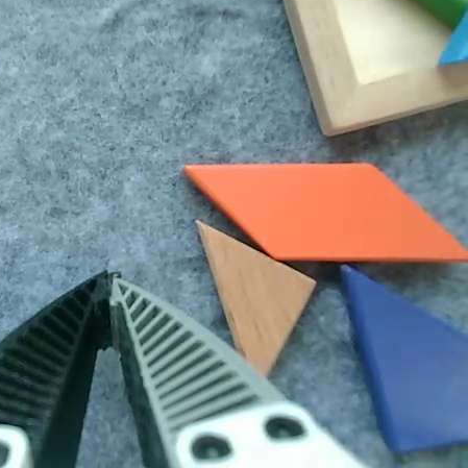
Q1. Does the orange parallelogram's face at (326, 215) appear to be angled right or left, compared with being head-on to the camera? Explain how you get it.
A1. Normal (right, down, forward): [0.09, -0.05, -0.99]
Result: Right.

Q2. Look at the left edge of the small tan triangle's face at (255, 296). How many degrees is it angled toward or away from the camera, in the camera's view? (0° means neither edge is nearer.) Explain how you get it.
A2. Normal (right, down, forward): [0.10, -0.05, -0.99]
Result: Toward the camera by 8 degrees.

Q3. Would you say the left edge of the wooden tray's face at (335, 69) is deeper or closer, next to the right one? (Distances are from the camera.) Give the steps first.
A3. Normal (right, down, forward): [0.08, -0.05, -1.00]
Result: Closer.

